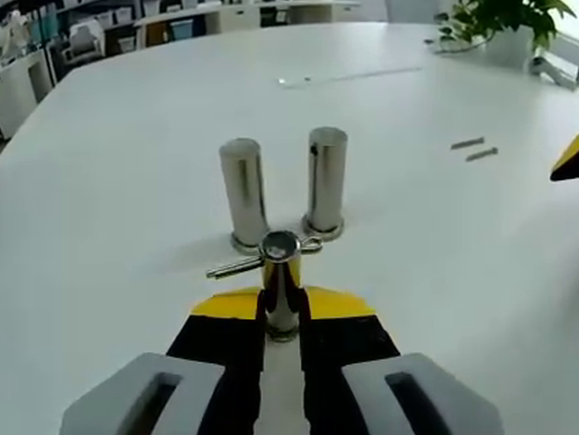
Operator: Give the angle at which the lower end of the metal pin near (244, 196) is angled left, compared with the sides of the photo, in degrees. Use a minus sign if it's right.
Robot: -6
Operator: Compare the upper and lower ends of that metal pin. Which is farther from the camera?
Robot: lower
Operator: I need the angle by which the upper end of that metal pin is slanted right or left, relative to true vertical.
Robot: right by 1 degree
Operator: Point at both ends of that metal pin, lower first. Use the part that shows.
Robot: (251, 254) and (238, 138)
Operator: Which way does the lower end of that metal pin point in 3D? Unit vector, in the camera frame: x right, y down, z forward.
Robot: (0.00, 0.73, 0.68)
